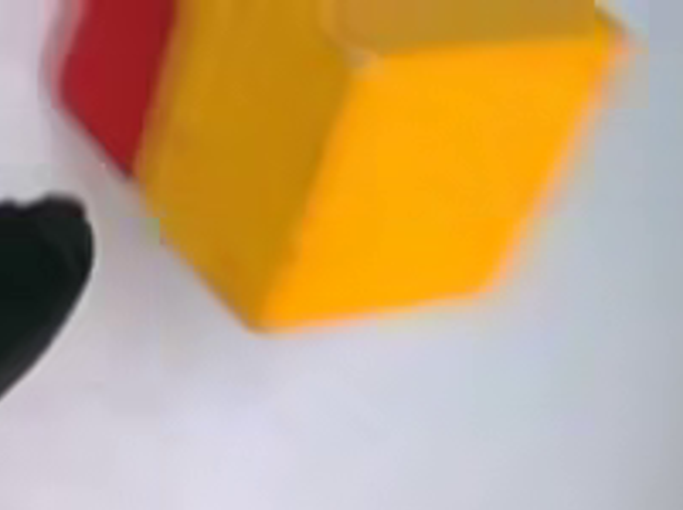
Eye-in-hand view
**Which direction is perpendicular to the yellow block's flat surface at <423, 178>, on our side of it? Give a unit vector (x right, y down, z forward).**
x=0.49, y=0.58, z=-0.65

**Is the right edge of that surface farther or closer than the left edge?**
Farther

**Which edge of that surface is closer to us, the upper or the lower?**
Upper

